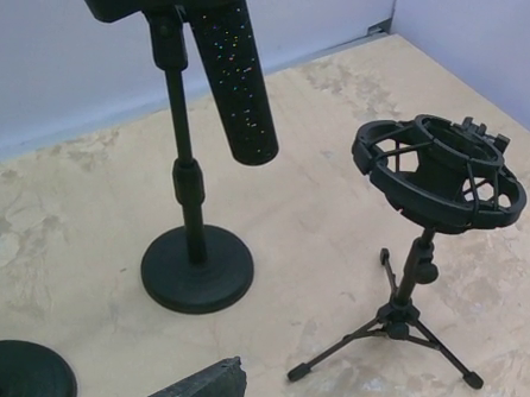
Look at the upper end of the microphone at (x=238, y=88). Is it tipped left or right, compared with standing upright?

Left

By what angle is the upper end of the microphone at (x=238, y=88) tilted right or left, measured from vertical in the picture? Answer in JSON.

{"direction": "left", "degrees": 14}

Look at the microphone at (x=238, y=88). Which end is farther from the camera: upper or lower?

The lower end

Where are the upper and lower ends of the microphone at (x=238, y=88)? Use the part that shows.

(x=216, y=2) and (x=257, y=165)

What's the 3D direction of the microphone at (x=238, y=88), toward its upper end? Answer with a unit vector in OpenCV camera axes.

x=-0.16, y=-0.70, z=-0.70

